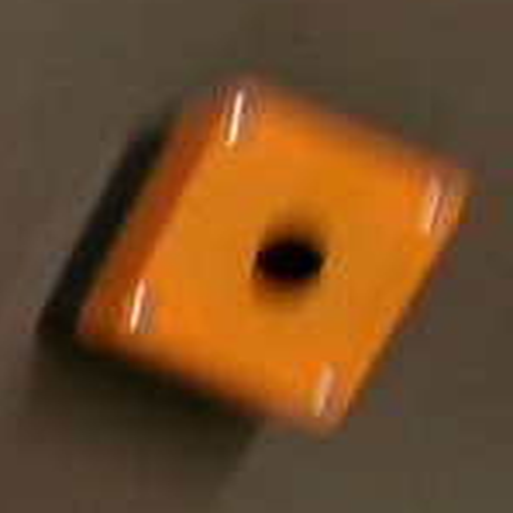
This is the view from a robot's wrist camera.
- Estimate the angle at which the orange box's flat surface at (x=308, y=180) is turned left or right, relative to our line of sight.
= Right by 29°
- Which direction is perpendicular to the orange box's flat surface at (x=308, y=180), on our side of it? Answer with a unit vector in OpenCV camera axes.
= x=0.47, y=-0.02, z=-0.88
